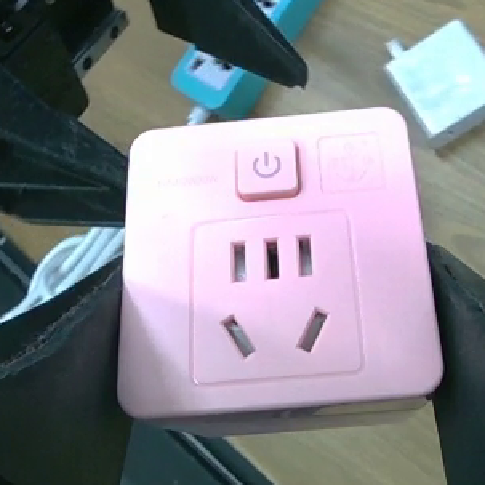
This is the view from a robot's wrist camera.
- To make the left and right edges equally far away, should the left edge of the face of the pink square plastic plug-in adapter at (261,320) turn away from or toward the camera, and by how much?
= turn it toward the camera by 7 degrees
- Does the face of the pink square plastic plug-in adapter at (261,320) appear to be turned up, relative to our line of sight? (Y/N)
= Y
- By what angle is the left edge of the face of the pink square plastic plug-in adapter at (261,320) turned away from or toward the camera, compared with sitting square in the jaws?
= away by 2 degrees
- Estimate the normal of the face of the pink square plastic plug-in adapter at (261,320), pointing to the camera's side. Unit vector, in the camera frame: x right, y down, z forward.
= x=-0.15, y=-0.27, z=-0.95
